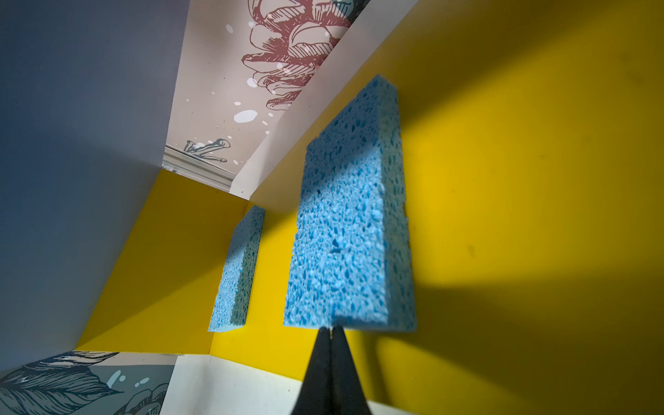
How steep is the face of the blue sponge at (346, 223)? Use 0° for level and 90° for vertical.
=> 2°
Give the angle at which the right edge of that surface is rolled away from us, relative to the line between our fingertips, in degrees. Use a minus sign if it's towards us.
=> -53
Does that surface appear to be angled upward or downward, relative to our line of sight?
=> Up
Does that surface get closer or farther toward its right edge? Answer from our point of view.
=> Closer
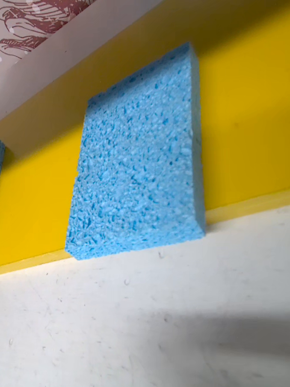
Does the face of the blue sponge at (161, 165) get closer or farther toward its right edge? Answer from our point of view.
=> Closer
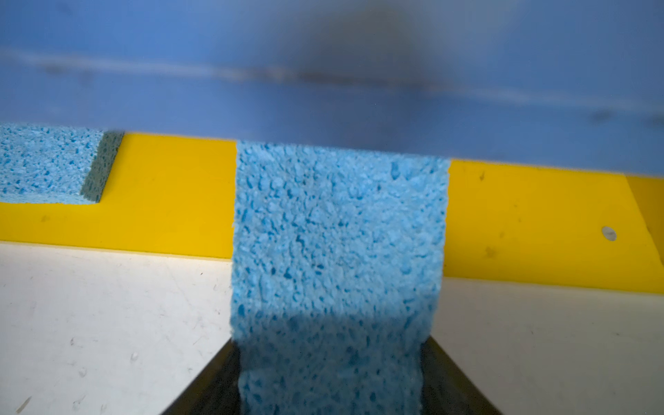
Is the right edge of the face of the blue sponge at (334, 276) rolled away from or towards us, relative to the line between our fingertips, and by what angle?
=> Away by 2°
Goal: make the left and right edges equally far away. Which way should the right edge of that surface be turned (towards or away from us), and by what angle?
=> Turn it towards us by 3°
